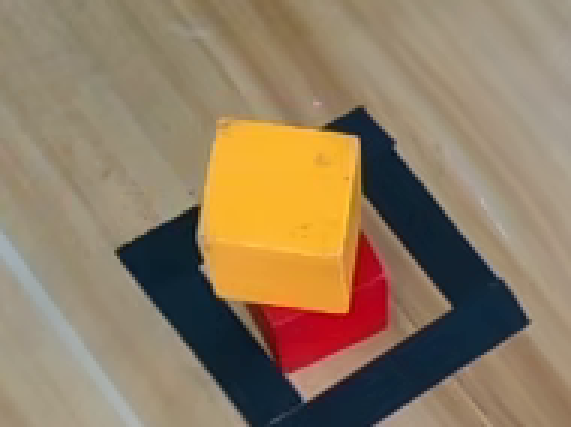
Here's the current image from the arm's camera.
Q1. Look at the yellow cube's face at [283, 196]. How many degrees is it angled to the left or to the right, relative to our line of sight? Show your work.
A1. Normal (right, down, forward): [-0.07, -0.46, -0.88]
Result: to the left by 5 degrees

